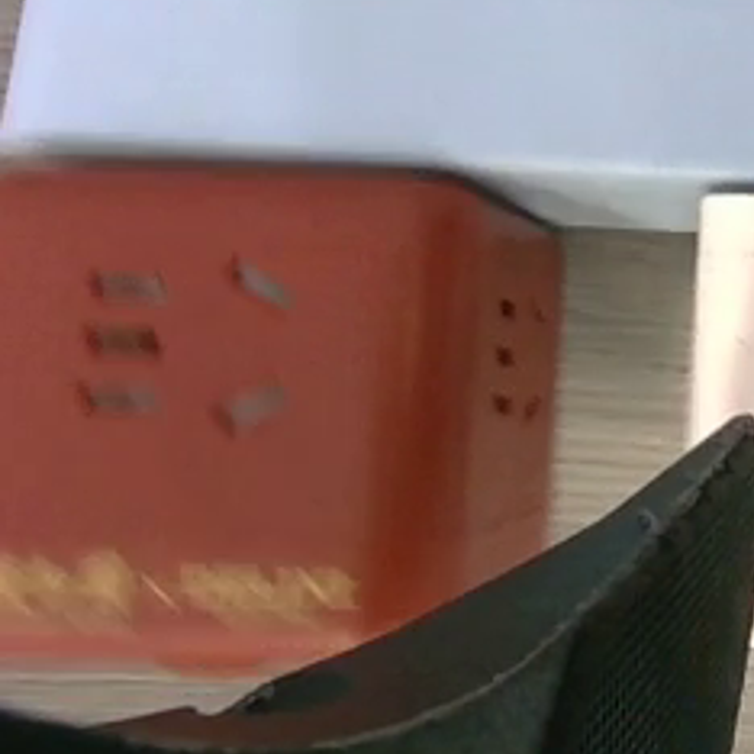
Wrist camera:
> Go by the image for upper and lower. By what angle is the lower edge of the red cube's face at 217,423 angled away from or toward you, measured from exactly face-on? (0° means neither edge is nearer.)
3° toward.
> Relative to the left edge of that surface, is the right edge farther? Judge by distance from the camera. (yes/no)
No.
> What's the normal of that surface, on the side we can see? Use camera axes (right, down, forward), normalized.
[-0.30, -0.07, -0.95]
